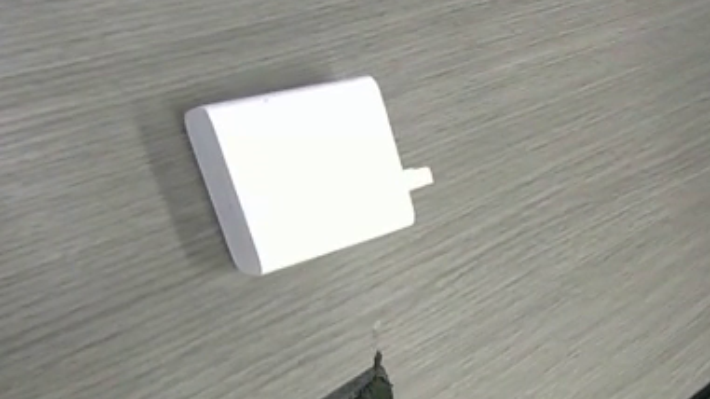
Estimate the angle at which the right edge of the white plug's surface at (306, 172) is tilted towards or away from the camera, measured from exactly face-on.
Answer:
away by 19°
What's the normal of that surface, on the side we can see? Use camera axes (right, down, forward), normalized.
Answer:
x=0.38, y=-0.02, z=-0.92
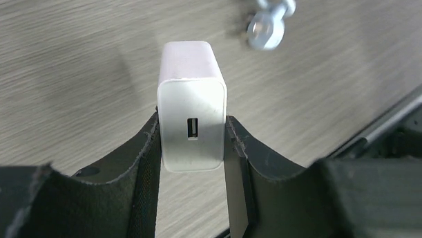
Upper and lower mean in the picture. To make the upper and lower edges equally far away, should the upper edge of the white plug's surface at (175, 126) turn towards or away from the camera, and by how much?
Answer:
turn it away from the camera by 32°
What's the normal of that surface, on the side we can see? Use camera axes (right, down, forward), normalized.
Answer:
x=0.13, y=0.50, z=-0.86
